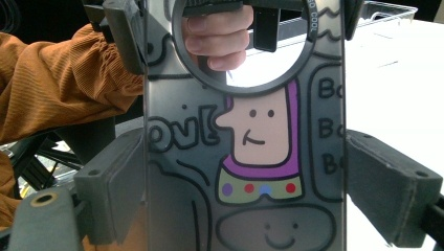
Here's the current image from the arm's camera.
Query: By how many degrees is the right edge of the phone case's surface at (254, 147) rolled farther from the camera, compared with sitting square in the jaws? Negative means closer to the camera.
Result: -2
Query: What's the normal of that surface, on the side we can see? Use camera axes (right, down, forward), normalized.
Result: (-0.03, 0.04, -1.00)
